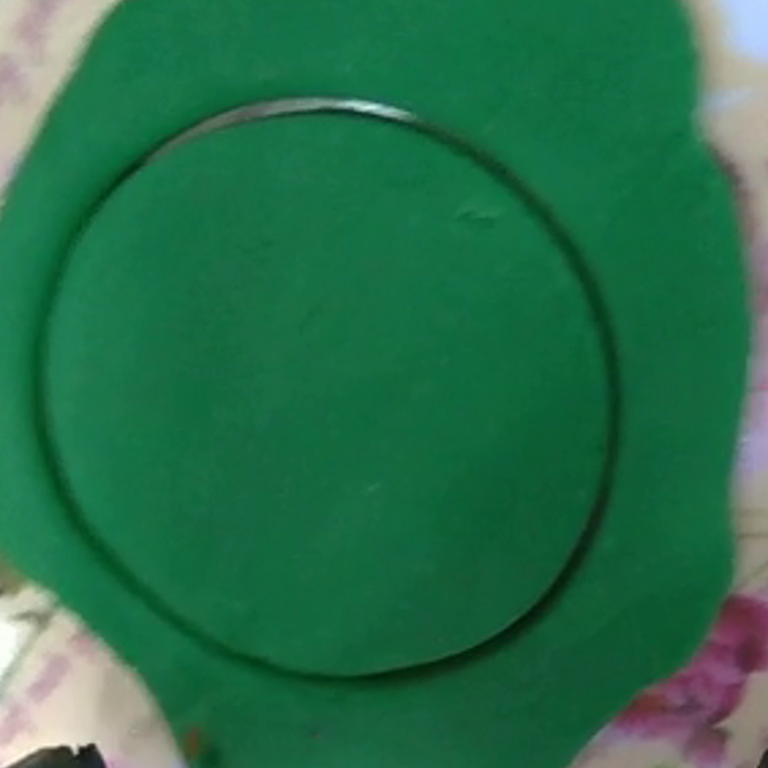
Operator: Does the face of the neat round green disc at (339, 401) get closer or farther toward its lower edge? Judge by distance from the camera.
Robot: farther
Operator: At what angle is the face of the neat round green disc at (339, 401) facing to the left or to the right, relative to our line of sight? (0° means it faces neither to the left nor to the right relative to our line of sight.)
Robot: 10 degrees left
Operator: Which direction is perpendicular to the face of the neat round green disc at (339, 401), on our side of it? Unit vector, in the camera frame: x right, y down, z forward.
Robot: x=-0.13, y=0.25, z=-0.96
